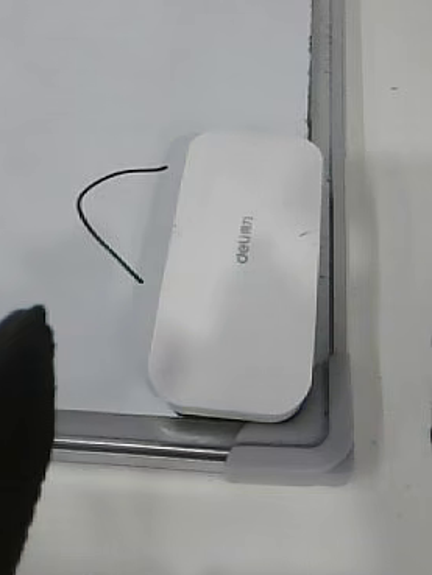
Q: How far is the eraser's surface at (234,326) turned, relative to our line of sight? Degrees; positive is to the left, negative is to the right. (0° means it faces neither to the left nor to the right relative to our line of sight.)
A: 1
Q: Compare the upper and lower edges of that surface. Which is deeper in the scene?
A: The upper edge.
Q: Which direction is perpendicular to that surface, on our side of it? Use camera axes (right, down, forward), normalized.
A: x=-0.04, y=-0.37, z=-0.93
